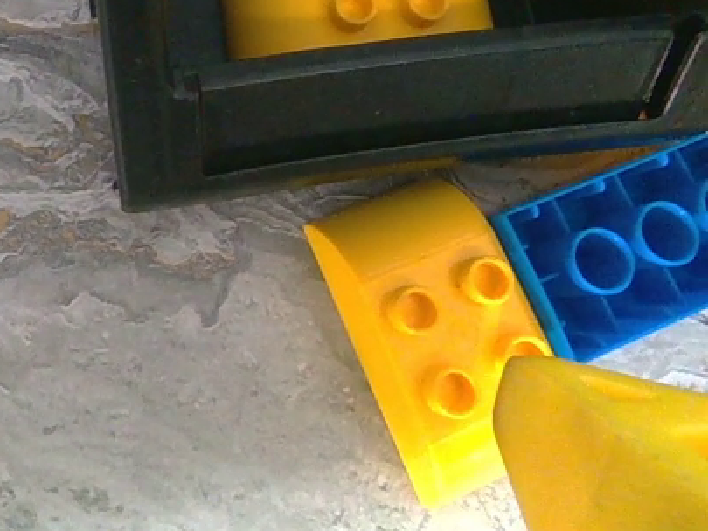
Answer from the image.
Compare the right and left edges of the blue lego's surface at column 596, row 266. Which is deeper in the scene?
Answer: right
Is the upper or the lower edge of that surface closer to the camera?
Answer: lower
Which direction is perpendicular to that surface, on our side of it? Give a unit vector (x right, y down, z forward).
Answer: (0.30, -0.16, -0.94)
